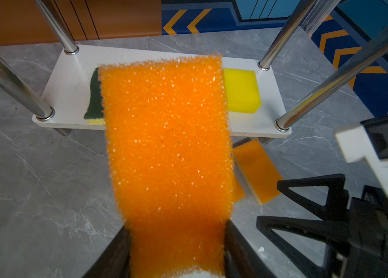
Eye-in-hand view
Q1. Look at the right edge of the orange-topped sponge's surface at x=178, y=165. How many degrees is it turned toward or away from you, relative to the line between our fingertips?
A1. 6° away from me

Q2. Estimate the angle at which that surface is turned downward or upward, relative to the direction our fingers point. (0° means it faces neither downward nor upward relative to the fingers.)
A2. 30° upward

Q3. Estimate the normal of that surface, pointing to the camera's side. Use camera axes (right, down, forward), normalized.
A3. x=0.20, y=-0.04, z=-0.98

